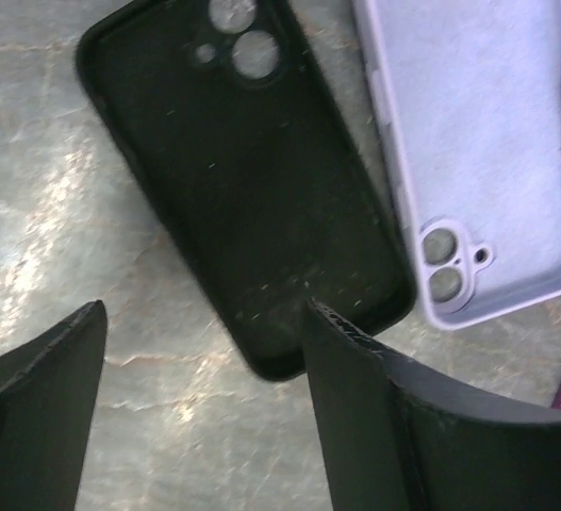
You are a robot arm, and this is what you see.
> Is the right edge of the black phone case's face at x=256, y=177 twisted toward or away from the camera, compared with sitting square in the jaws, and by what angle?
3° away from the camera
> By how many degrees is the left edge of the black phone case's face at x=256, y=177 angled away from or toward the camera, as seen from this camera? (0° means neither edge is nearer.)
9° toward the camera
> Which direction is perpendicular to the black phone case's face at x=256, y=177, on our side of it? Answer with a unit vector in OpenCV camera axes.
[0.21, 0.23, -0.95]
